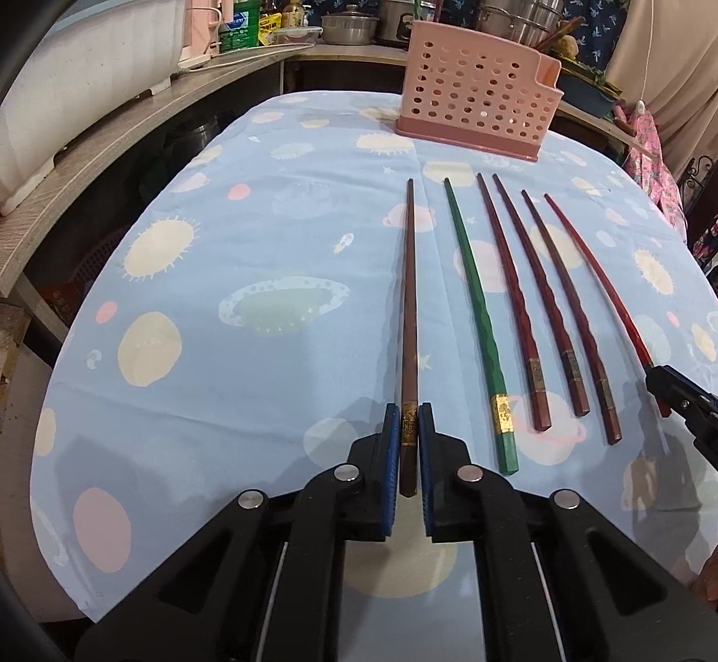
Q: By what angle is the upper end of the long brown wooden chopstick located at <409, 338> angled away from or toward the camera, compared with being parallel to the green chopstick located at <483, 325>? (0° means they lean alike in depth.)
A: away by 6°
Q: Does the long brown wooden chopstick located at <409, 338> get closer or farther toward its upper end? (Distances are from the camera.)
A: farther
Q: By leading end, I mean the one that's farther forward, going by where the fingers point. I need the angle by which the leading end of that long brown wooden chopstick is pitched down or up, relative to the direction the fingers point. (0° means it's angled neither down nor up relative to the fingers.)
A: up by 36°
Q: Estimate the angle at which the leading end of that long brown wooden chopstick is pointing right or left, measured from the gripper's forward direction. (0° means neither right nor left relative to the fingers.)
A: 0°
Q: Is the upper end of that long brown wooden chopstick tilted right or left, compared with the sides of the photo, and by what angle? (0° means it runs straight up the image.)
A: 0°
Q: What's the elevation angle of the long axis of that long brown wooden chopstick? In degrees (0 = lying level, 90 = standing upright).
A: 5°
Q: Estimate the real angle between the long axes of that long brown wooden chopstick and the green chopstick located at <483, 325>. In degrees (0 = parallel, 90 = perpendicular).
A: 7°
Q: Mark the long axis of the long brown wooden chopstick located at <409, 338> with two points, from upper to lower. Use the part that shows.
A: <409, 179> and <409, 497>
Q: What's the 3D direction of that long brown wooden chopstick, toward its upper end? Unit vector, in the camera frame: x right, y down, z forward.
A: (0.10, -0.79, 0.61)
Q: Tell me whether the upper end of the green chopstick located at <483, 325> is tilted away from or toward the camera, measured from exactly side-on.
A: away
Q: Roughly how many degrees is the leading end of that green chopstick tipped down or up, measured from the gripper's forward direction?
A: up by 42°
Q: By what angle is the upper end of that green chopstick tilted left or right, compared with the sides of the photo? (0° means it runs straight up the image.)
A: left by 12°
